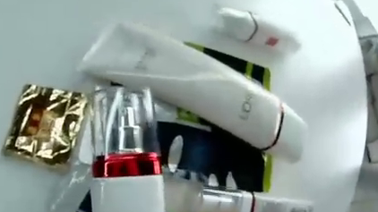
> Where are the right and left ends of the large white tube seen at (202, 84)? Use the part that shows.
(301, 154) and (90, 35)
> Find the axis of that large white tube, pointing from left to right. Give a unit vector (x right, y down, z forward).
[0.88, 0.48, -0.03]
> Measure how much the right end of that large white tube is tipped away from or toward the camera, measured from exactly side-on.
toward by 1°
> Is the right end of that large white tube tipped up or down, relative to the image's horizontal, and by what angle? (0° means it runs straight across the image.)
down by 29°
